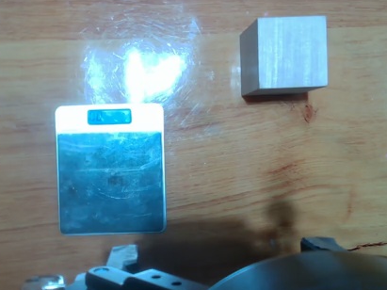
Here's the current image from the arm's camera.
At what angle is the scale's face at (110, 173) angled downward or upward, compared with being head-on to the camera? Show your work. Normal (right, down, forward): [0.15, 0.00, -0.99]
Result: down by 4°
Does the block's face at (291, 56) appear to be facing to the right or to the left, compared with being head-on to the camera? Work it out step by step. Normal (right, down, forward): [0.13, 0.01, -0.99]
Result: right
